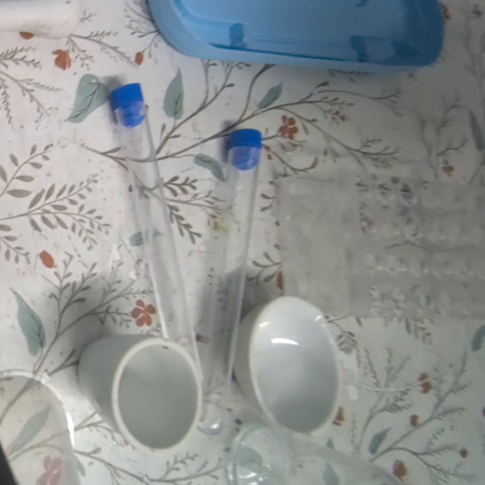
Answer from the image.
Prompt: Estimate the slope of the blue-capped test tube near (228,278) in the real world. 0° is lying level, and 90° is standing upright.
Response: 1 deg

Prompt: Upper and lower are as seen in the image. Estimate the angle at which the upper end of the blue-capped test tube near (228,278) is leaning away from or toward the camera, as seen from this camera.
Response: 14 deg away from the camera

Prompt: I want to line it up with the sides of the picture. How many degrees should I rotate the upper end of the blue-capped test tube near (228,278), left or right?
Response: turn it 8 deg left

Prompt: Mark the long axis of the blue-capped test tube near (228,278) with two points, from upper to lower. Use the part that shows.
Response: (248,129) and (206,433)

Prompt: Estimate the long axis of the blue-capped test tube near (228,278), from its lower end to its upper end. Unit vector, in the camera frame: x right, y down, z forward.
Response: (0.13, -0.95, 0.29)

